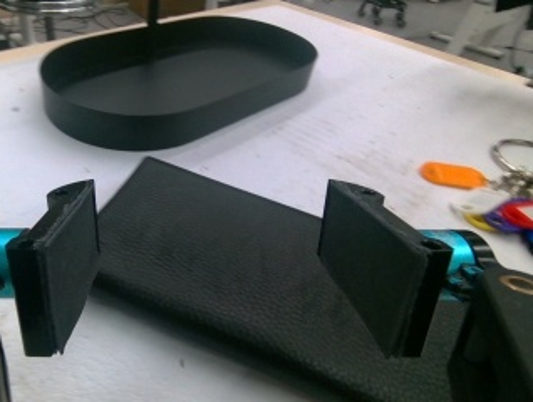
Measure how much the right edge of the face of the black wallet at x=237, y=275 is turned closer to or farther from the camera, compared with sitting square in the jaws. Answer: farther by 5°
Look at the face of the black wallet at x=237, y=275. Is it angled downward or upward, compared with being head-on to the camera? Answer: up
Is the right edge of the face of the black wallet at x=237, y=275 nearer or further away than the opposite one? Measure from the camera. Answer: further away
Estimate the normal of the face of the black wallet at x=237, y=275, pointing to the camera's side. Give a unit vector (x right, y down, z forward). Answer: (0.25, -0.72, -0.64)
